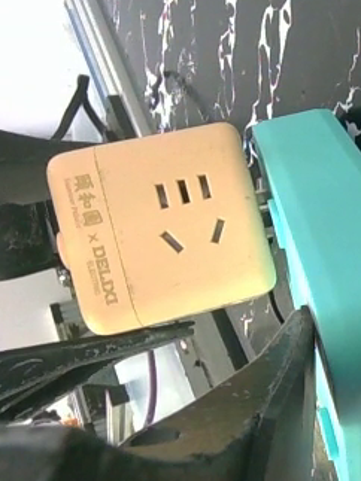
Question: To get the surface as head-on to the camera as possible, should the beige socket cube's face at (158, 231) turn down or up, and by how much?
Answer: Turn it 7 deg down.

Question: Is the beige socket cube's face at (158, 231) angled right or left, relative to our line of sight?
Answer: Left.

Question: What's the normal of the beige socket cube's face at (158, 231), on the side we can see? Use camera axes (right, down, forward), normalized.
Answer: x=-0.13, y=-0.11, z=-0.99

